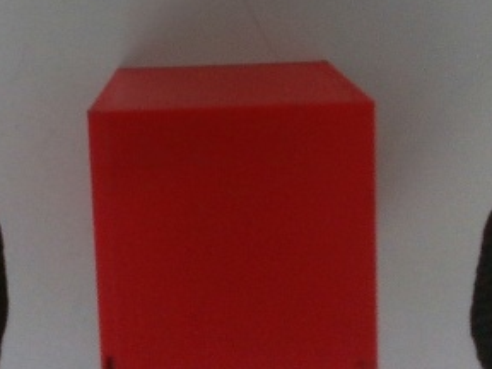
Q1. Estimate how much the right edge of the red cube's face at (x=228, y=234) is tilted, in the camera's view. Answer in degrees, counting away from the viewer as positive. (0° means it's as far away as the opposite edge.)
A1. 3

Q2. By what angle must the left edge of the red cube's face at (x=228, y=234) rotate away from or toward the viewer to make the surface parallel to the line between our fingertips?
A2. turn it away from the viewer by 1 degree

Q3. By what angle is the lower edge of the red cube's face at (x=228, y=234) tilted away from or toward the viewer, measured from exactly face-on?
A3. away from the viewer by 21 degrees

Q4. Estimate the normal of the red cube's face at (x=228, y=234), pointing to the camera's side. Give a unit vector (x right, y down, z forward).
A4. [0.08, 0.30, -0.95]

